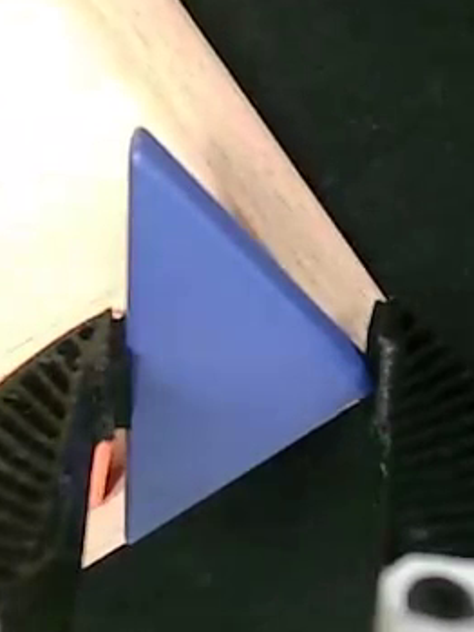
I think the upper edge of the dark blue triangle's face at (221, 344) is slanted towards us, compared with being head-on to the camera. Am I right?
Yep
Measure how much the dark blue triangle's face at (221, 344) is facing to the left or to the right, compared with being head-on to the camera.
8 degrees left
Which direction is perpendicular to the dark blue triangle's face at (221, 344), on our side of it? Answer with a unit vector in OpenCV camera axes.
(-0.10, 0.41, -0.91)
